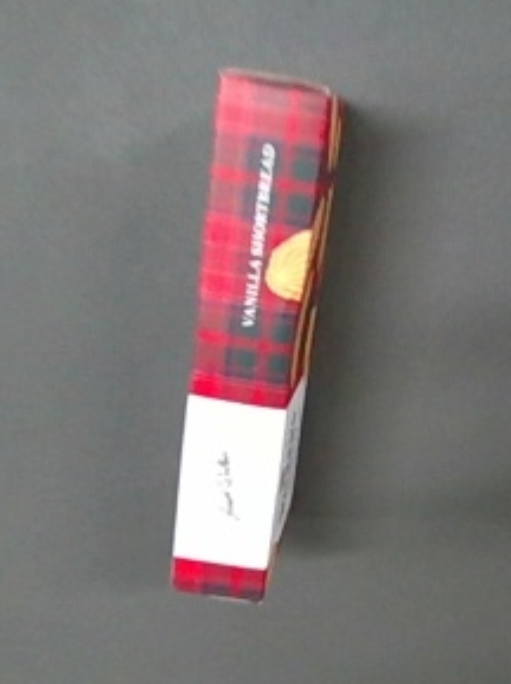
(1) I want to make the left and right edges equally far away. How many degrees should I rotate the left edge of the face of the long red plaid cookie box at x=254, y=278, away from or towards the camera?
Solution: Turn it towards the camera by 6 deg.
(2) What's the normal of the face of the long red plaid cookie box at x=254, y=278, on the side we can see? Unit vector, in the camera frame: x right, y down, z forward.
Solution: [-0.10, 0.20, -0.97]
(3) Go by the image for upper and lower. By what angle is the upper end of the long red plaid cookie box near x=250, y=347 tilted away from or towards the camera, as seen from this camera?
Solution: Towards by 13 deg.
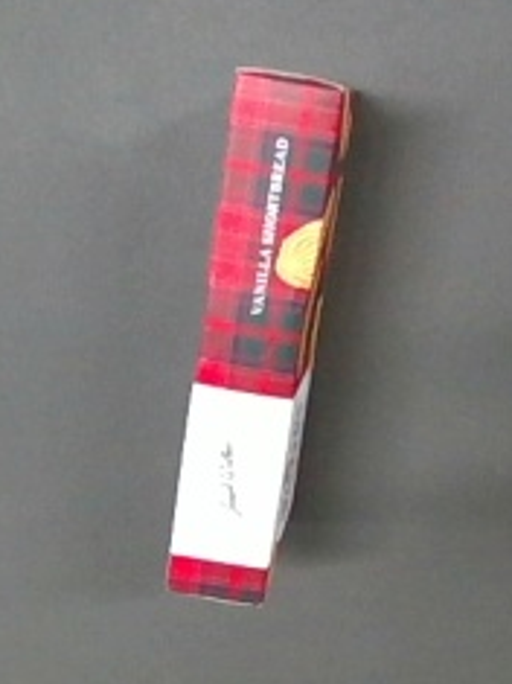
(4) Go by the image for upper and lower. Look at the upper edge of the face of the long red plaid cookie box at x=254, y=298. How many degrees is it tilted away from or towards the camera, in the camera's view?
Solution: Towards by 9 deg.
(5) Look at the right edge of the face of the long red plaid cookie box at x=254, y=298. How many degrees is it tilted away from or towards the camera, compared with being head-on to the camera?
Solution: Towards by 3 deg.
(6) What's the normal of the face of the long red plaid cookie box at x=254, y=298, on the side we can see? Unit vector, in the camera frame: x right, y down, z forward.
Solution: [-0.06, 0.19, -0.98]
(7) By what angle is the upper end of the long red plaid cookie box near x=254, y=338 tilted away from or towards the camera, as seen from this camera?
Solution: Towards by 11 deg.
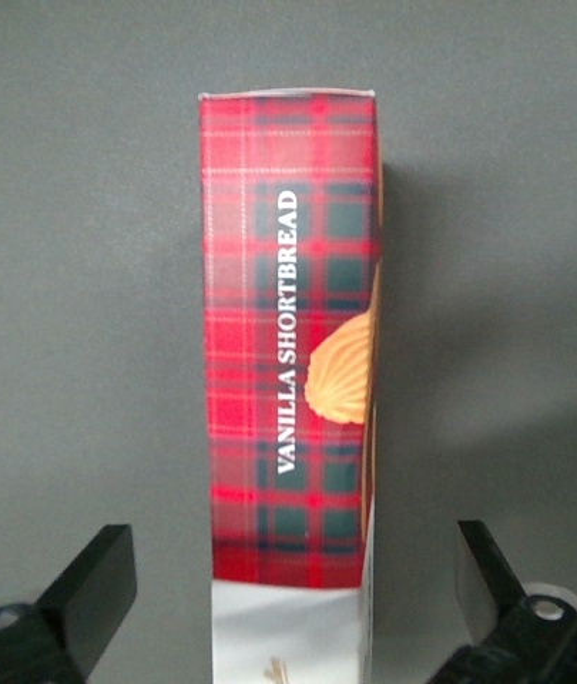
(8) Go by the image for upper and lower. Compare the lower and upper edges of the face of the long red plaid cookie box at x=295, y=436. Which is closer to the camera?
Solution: Upper.
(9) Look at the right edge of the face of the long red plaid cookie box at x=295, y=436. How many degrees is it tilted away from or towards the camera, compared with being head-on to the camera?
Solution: Towards by 6 deg.
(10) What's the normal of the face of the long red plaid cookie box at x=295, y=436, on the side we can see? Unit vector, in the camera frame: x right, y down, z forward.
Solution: [-0.11, 0.14, -0.98]
